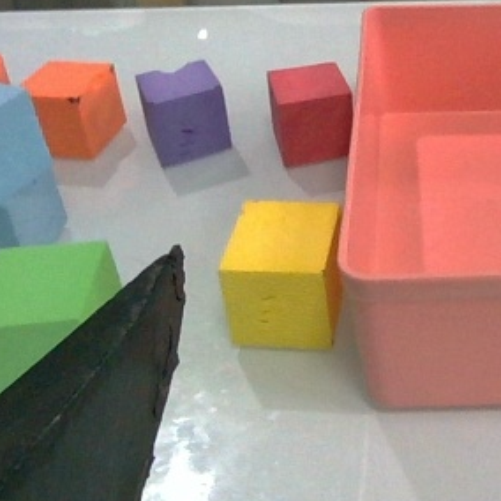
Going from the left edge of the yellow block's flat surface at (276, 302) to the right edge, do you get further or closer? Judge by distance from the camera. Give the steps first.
Normal (right, down, forward): (-0.26, 0.66, -0.70)
Result: Closer
